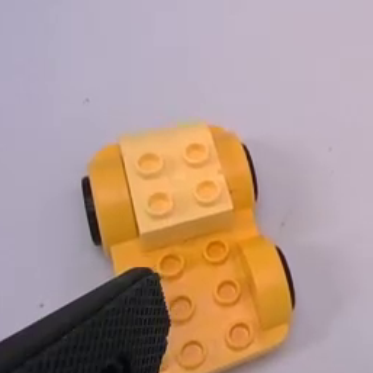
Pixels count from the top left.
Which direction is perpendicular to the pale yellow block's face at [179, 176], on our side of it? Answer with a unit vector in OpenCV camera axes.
[0.01, -0.37, -0.93]
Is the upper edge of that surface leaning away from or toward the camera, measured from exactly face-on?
Away from the camera
